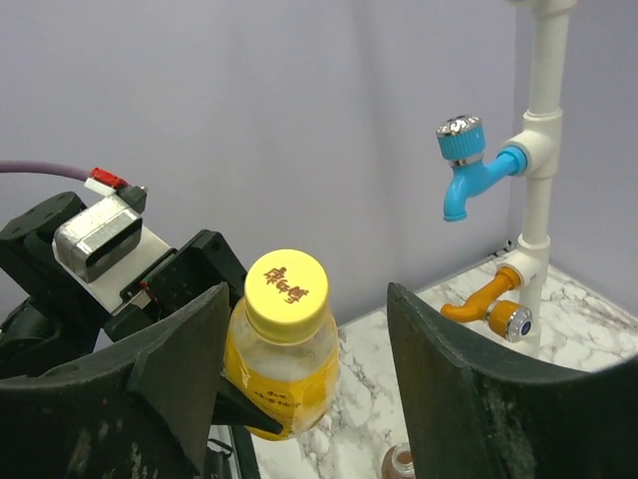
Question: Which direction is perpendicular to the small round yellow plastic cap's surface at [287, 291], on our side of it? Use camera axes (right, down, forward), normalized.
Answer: x=-0.05, y=-0.55, z=-0.83

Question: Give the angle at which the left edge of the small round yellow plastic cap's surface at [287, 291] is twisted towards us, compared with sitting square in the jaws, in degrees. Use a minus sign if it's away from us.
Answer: -1

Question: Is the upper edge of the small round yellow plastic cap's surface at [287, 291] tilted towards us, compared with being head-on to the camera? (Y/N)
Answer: N

